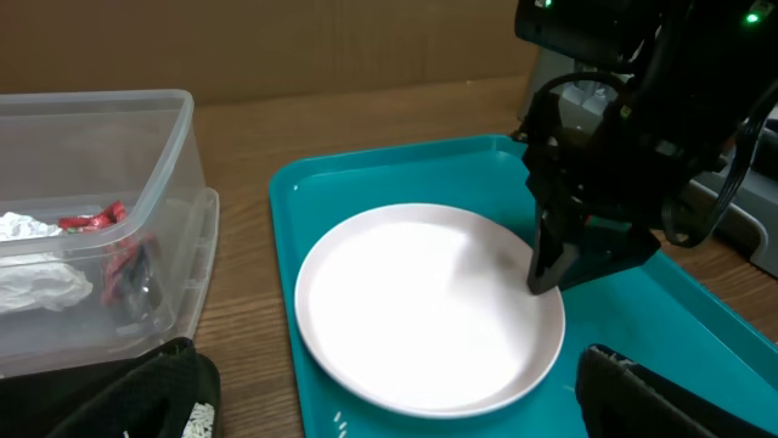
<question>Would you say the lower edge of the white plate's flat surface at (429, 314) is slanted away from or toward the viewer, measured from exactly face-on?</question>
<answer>toward</answer>
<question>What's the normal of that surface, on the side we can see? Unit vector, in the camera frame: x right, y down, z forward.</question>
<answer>x=0.03, y=-0.77, z=-0.64</answer>
